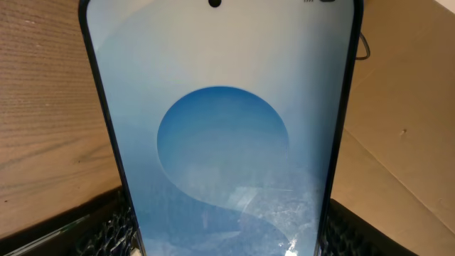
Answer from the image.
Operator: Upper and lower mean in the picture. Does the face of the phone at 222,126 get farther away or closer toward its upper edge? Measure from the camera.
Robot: closer
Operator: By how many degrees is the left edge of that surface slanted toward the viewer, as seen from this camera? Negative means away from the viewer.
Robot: -3
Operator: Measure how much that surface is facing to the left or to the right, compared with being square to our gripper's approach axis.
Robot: to the left by 1°
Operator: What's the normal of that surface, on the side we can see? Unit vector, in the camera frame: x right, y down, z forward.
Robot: x=-0.03, y=0.37, z=-0.93
